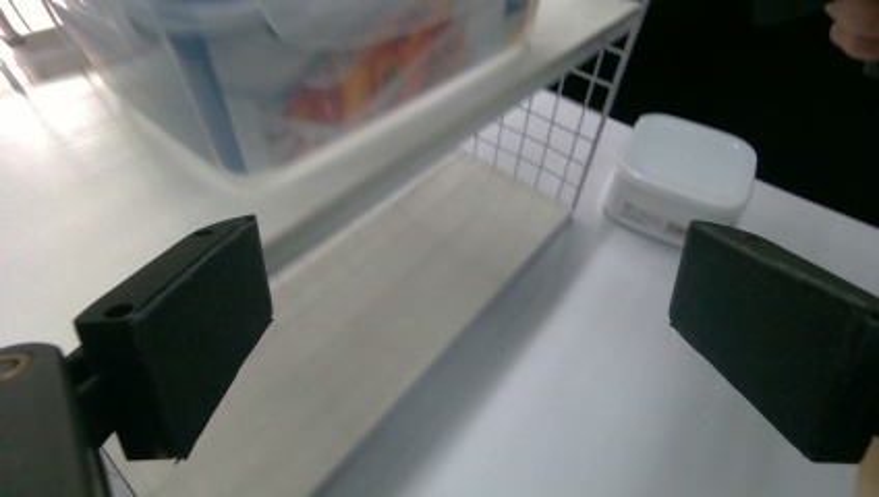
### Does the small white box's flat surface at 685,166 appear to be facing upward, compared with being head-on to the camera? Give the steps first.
Normal (right, down, forward): (0.02, -0.66, -0.75)
Result: Yep.

